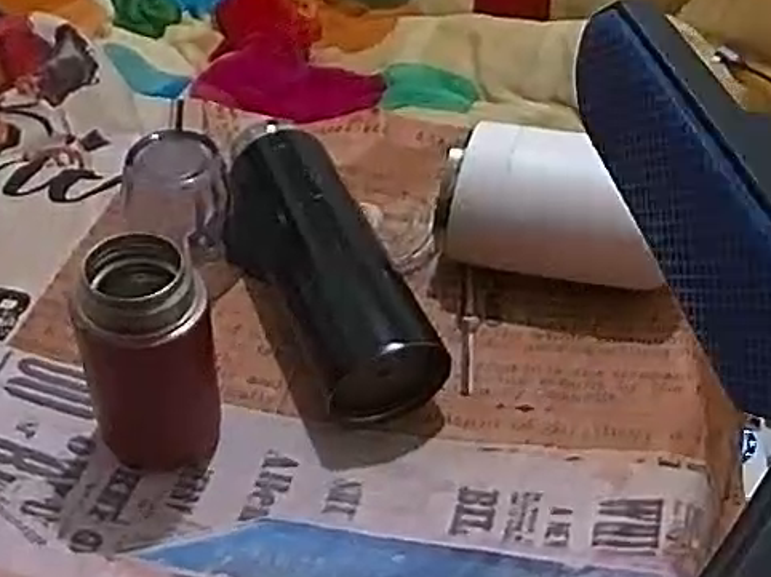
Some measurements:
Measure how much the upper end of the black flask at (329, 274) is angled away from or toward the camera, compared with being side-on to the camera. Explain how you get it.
Ends: upper (249, 134); lower (410, 411)
Axis, lower to upper (right, down, forward): (-0.41, -0.66, 0.63)
Result: away by 43°
